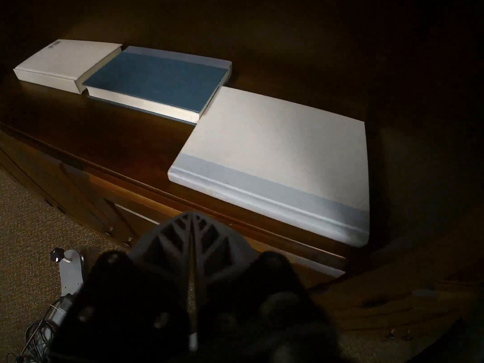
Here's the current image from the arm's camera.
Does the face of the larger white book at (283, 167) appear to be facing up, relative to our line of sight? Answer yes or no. Yes.
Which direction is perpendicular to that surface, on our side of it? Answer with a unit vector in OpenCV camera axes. (0.12, -0.51, -0.85)
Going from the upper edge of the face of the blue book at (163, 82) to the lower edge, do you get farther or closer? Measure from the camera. Closer.
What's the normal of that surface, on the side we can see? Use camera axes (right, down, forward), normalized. (0.12, -0.51, -0.85)
